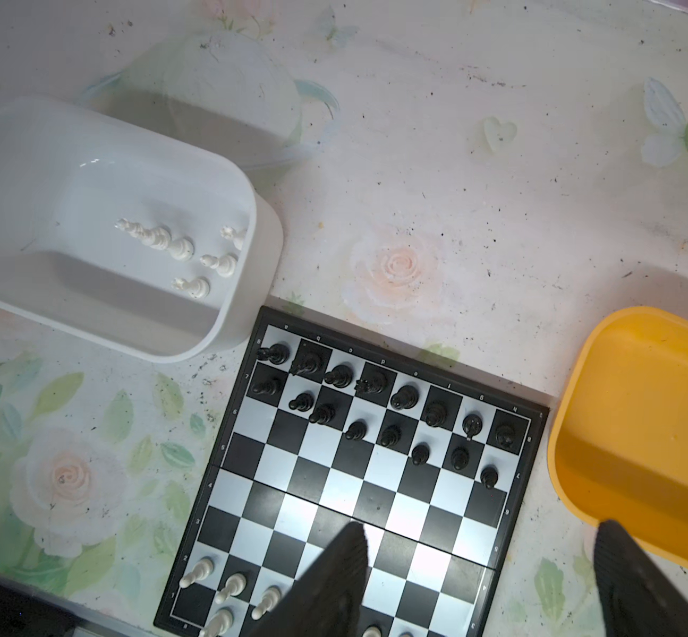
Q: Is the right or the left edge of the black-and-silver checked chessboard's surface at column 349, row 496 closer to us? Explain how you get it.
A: Normal (right, down, forward): (-0.37, -0.10, -0.92)
Result: right
